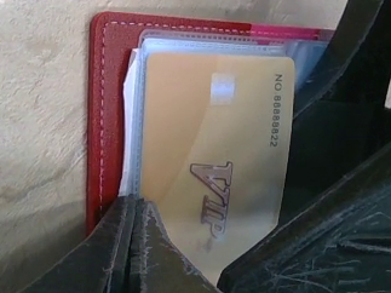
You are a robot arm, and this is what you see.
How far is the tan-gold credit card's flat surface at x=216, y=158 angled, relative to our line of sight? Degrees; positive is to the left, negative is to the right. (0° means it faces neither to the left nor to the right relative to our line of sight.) -26
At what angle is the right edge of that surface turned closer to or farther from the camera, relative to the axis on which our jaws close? 18 deg farther
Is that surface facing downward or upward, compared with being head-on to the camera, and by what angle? 18 deg down
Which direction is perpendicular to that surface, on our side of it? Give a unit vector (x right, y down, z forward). (0.38, 0.25, -0.89)
